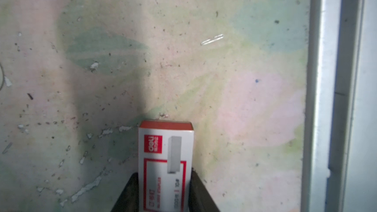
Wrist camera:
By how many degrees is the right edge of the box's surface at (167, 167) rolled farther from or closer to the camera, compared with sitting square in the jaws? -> Closer to the camera by 3 degrees
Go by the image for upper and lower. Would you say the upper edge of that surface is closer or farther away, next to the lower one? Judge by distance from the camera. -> Closer
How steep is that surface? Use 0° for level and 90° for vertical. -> 4 degrees
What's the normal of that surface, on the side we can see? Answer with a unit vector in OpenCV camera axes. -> x=0.13, y=0.23, z=-0.97
